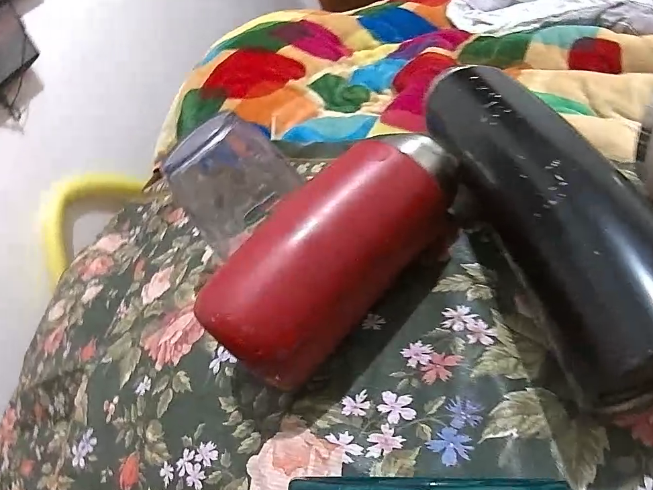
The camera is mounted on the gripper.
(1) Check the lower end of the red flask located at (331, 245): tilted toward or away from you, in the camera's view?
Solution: Toward
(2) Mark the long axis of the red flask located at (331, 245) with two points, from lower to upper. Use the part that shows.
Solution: (236, 357) and (437, 143)
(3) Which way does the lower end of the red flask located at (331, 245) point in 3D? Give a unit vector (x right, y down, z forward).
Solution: x=-0.65, y=0.71, z=-0.28
